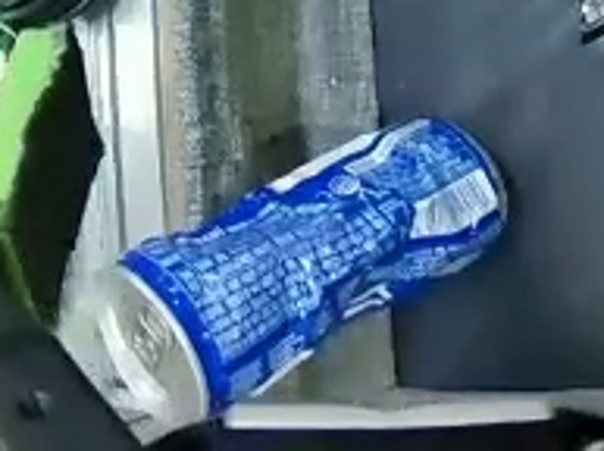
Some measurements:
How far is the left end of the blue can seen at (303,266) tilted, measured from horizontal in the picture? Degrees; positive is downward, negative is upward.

31

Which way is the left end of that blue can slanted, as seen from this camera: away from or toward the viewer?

toward

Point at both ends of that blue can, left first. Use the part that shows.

(116,372) and (484,151)

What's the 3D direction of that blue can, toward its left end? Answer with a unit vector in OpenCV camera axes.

x=-0.74, y=0.45, z=-0.50

